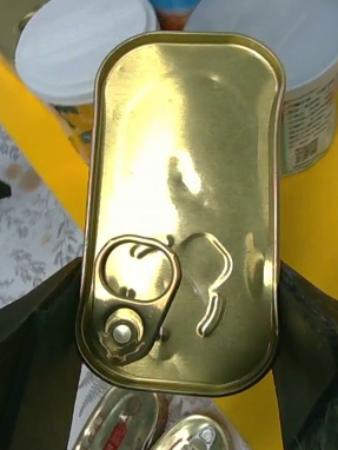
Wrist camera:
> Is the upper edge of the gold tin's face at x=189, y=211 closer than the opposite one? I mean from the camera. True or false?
false
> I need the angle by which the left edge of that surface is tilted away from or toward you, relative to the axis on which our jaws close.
4 degrees away
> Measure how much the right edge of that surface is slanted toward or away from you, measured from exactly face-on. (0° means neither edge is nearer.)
3 degrees toward
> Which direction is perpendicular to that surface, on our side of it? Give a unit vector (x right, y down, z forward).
(-0.09, -0.17, -0.98)
